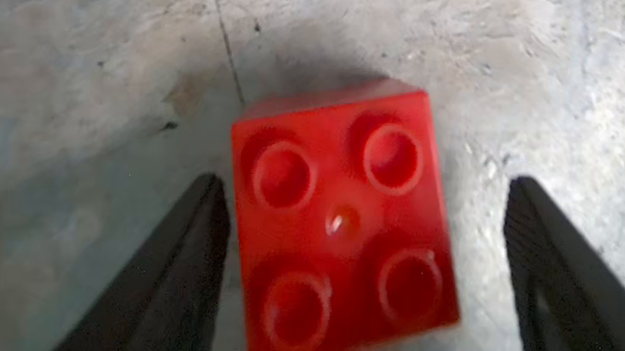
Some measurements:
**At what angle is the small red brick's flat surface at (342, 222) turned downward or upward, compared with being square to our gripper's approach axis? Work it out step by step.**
Normal (right, down, forward): [0.00, 0.23, -0.97]
Fingers: [0.07, -0.80, 0.59]
Result: upward by 40 degrees

